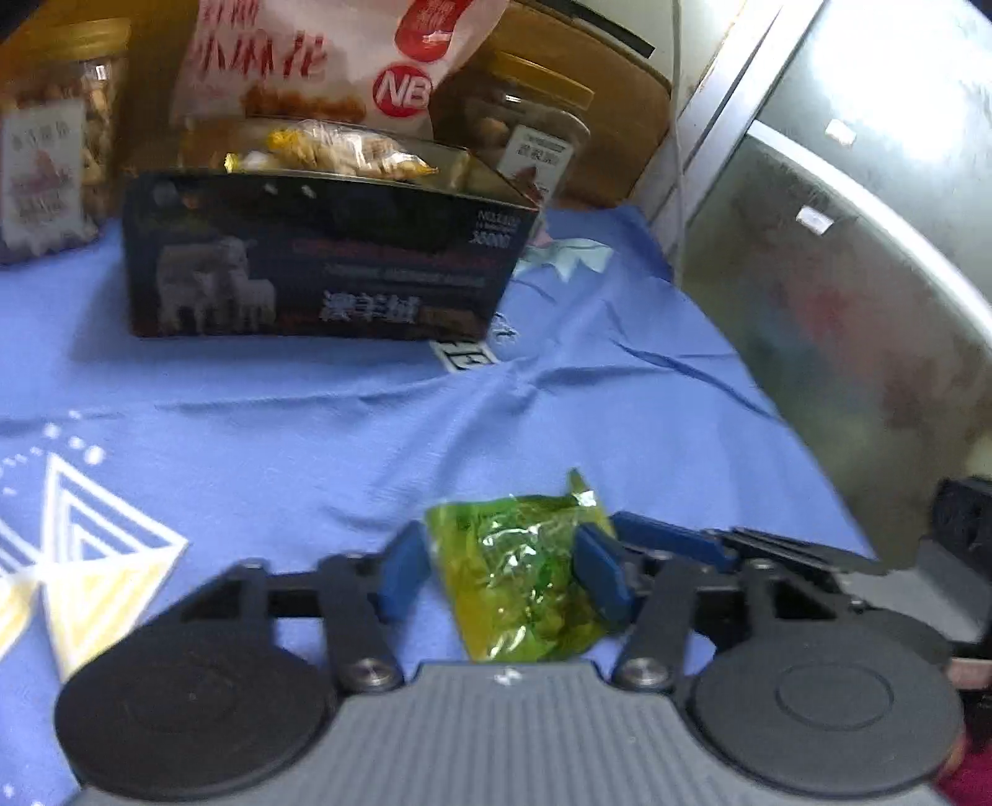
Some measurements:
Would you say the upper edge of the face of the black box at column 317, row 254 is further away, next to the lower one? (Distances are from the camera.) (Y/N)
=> N
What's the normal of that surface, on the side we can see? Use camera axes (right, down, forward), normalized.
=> x=0.36, y=0.70, z=-0.62
